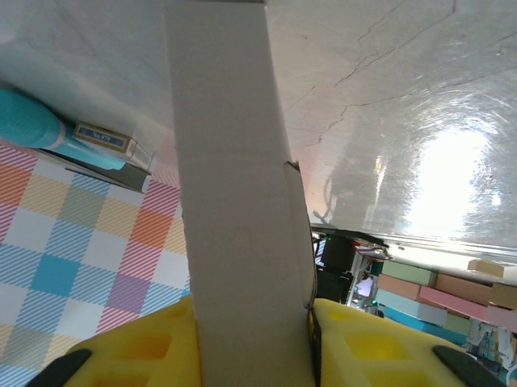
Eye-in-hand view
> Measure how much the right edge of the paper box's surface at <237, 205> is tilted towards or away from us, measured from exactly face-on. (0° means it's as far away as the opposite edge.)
away by 5°
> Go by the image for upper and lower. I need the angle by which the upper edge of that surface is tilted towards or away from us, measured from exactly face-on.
away by 3°
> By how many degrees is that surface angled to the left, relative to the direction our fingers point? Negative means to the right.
-10
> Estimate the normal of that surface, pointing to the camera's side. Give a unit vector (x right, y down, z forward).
(0.15, -0.09, -0.98)
